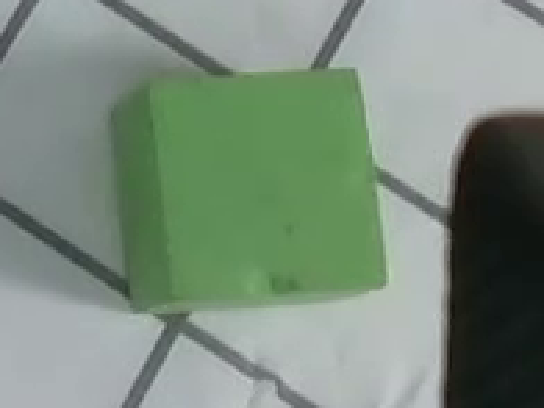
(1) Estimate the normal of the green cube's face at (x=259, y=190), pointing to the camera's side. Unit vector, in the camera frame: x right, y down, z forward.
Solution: [0.23, -0.13, -0.97]
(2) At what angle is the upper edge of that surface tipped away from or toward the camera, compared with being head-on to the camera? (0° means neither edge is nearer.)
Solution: away by 8°
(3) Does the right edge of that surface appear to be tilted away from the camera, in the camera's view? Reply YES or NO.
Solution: YES
